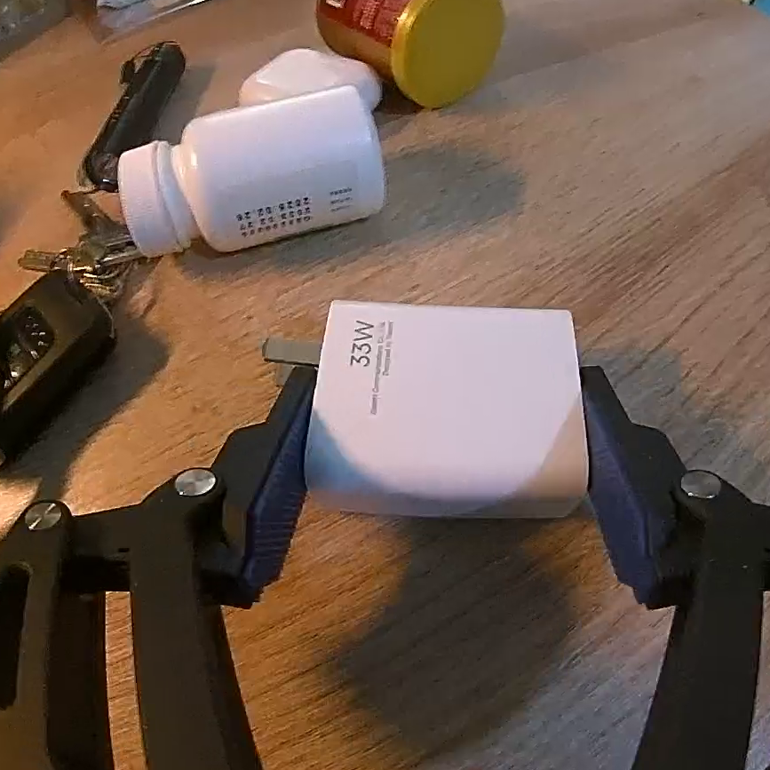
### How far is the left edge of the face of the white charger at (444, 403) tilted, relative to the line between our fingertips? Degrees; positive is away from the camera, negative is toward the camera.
-1

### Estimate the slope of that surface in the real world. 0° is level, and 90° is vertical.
2 degrees

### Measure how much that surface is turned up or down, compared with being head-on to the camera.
up by 24 degrees

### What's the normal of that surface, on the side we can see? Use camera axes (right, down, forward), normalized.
[-0.08, -0.44, -0.89]

